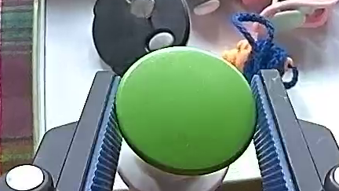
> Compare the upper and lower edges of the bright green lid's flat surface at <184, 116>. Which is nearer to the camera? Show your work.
Normal (right, down, forward): [0.07, -0.43, -0.90]
Result: the lower edge
